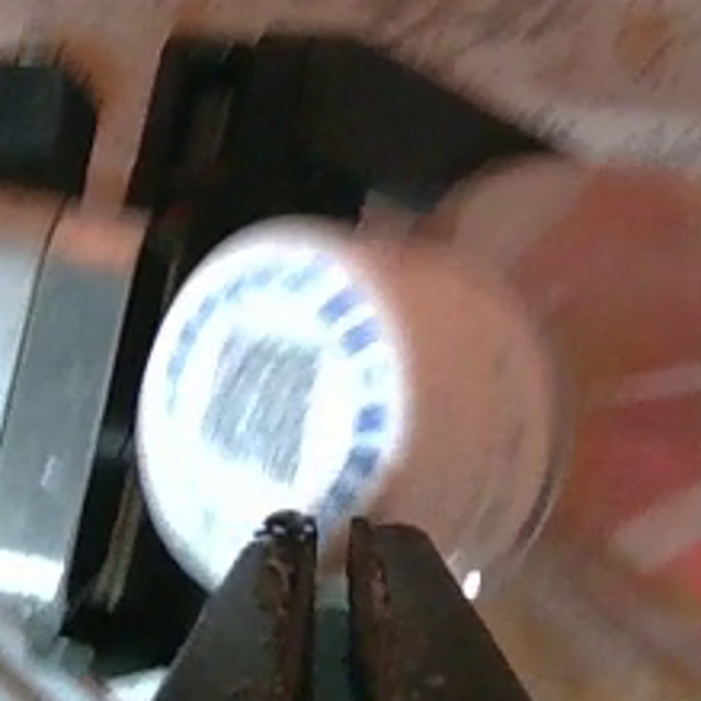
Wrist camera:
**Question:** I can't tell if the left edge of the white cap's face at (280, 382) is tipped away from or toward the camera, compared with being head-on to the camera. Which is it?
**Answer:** away from the camera

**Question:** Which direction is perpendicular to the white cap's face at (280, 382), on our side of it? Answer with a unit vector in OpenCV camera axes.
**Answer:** [-0.46, -0.01, -0.89]

